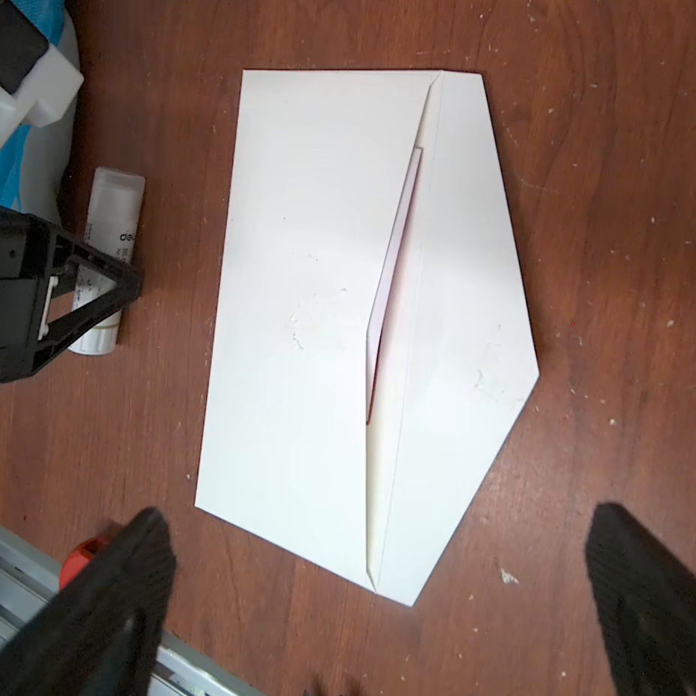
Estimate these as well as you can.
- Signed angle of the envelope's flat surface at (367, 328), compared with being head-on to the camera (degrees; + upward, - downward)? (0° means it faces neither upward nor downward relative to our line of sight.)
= -9
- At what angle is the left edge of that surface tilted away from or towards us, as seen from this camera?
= 26° away
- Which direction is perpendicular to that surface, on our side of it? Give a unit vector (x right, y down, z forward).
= (-0.46, 0.17, -0.87)
